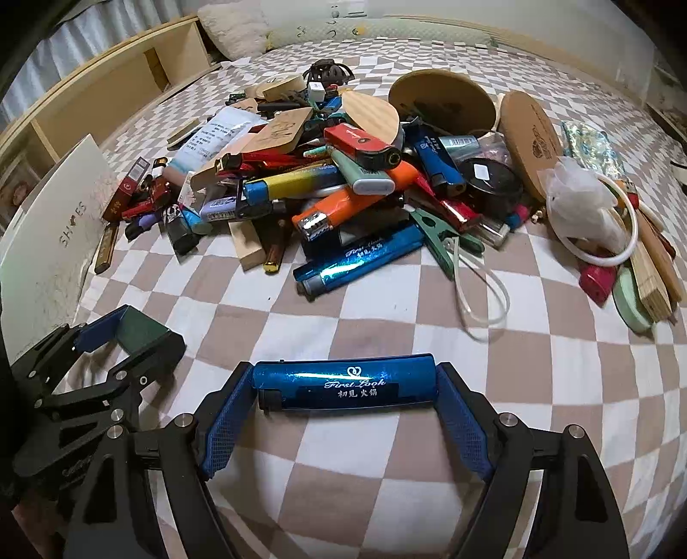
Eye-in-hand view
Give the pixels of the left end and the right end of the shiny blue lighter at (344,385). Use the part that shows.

(252,383) and (436,379)

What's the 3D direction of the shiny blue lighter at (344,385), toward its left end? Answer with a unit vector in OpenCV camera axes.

x=-1.00, y=0.02, z=-0.02

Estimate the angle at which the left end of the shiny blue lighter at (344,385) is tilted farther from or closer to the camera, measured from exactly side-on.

closer to the camera by 1°

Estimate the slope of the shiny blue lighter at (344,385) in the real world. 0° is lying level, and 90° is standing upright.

7°

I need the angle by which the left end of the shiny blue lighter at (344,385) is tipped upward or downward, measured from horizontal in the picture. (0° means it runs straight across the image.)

downward by 1°

